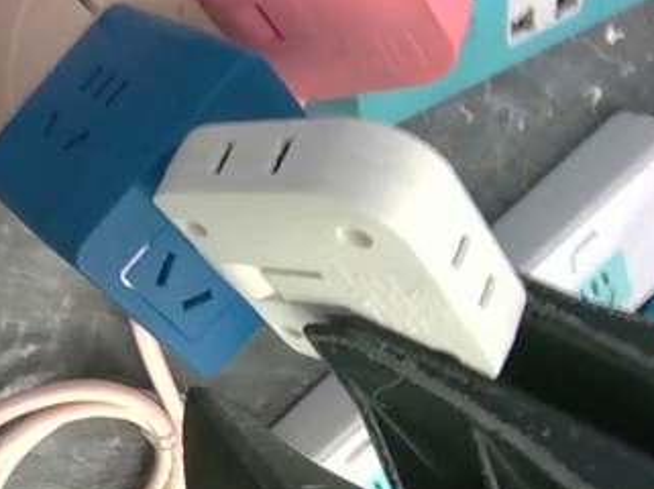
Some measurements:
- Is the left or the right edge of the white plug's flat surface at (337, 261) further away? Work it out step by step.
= Normal (right, down, forward): (-0.37, 0.81, -0.46)
Result: the left edge
